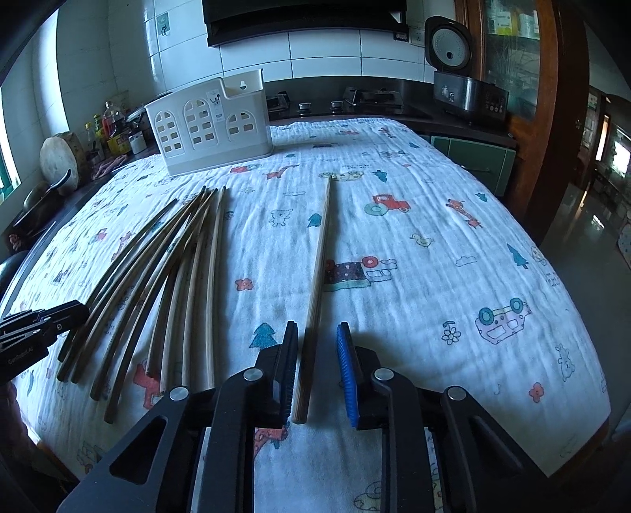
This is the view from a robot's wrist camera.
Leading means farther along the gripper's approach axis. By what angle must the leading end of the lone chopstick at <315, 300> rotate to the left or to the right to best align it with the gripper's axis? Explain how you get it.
Ends: upper <330, 175>; lower <299, 424>
Axis, lower to upper (right, down, forward): [0.10, -0.69, 0.72]
Fingers: [-0.01, -0.21, 0.98]
Result: Turn it 7 degrees to the left
